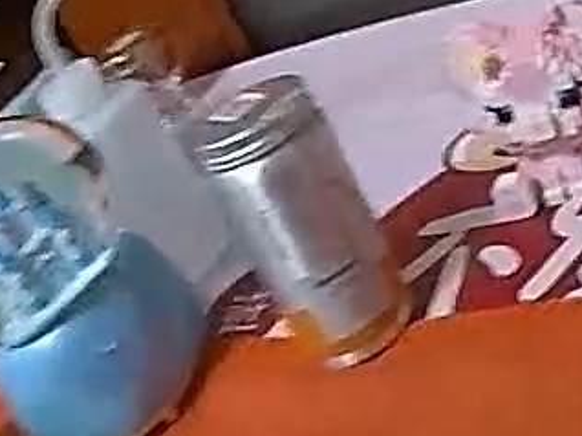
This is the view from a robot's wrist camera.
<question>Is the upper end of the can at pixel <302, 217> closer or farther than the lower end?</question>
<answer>closer</answer>
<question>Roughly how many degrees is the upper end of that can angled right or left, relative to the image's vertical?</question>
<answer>left by 29°</answer>
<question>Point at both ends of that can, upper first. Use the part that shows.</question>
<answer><231, 81> and <378, 352></answer>
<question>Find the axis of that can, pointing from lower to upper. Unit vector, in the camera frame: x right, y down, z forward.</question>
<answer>[-0.48, -0.81, -0.33]</answer>
